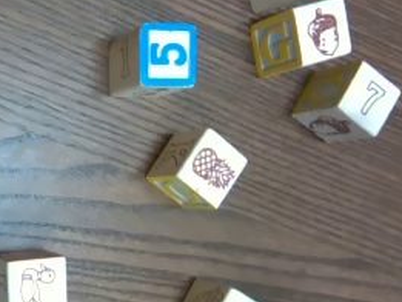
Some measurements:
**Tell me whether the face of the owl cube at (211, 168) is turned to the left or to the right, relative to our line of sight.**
Right.

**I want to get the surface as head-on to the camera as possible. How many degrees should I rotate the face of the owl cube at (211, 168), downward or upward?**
Turn it down by 2°.

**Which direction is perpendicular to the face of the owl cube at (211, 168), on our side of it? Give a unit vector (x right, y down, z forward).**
(0.60, -0.06, -0.80)

